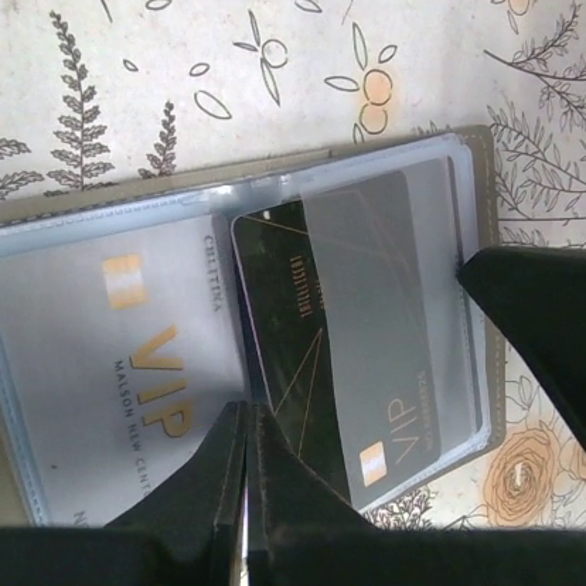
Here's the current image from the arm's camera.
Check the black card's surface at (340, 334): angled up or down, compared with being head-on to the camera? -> down
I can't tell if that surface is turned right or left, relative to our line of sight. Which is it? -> right
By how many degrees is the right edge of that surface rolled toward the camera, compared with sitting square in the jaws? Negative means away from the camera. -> -32
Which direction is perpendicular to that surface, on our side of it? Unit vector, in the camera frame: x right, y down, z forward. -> [0.58, 0.09, -0.81]
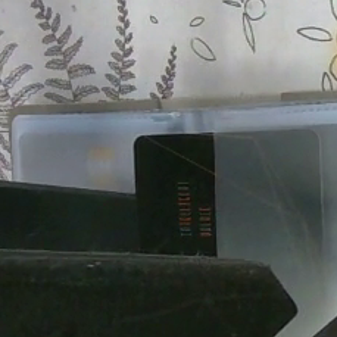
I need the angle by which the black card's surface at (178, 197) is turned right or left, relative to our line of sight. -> left by 35 degrees
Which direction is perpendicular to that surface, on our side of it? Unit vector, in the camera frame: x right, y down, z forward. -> [-0.58, 0.06, -0.82]
